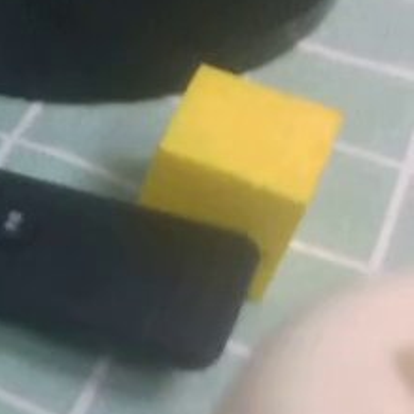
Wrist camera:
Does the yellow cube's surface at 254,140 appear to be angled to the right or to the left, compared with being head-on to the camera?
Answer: right
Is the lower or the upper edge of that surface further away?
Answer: upper
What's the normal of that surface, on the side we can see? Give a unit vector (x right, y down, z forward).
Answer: x=0.24, y=-0.68, z=-0.69
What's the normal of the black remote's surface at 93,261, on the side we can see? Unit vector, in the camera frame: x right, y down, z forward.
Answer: x=0.11, y=-0.69, z=-0.72
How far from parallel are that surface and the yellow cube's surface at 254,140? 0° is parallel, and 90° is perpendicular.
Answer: 8 deg
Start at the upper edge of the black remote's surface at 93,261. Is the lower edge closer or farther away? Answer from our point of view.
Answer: closer
